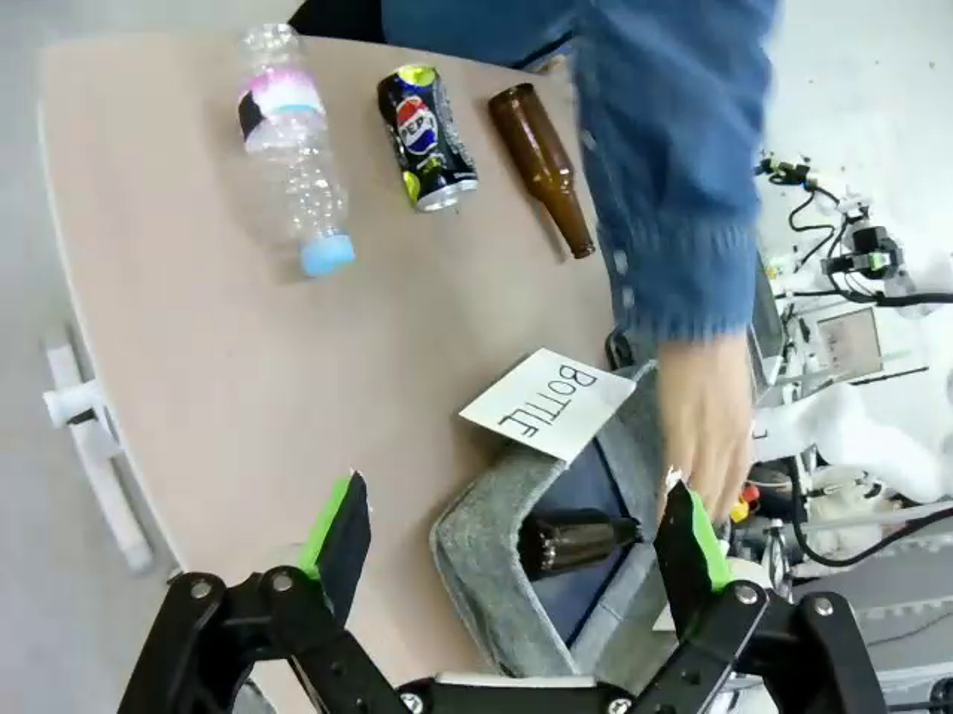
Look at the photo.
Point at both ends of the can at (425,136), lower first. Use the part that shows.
(449,205) and (400,67)

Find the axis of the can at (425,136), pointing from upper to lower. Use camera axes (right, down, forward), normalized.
(0.32, 0.95, 0.06)

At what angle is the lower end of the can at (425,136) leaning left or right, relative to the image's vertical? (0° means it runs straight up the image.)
19° right.

